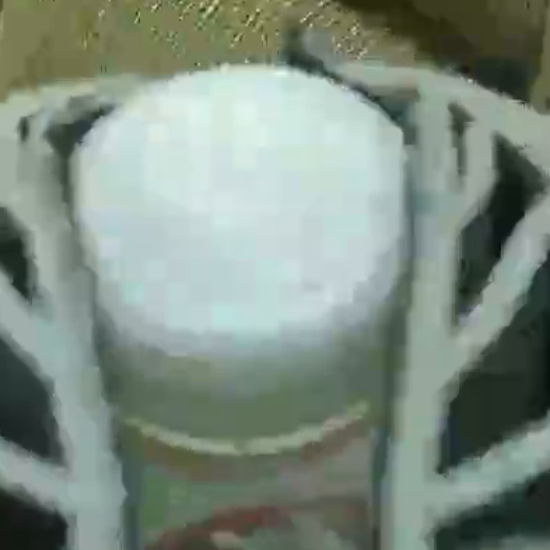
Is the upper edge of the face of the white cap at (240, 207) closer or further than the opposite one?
further
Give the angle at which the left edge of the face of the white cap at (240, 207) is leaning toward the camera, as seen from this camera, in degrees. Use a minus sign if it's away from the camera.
1
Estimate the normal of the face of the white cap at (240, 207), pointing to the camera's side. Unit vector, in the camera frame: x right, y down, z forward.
x=0.04, y=-0.46, z=-0.89
